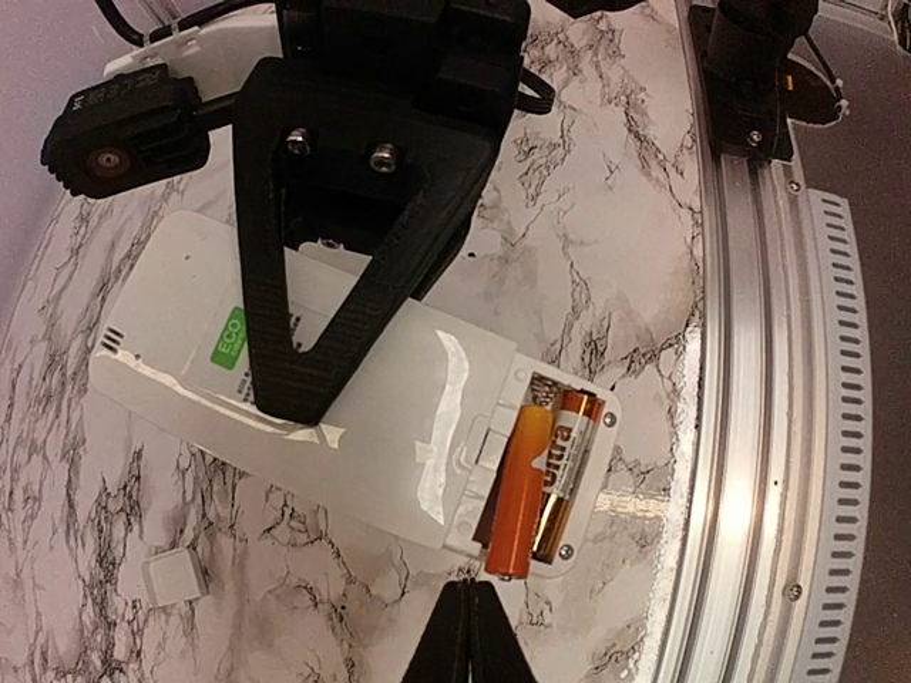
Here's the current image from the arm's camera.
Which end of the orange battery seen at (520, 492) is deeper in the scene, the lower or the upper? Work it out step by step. Ends: upper (534, 405); lower (505, 578)
Axis, lower to upper (right, down, forward): (0.20, -0.86, 0.47)
Result: The upper end
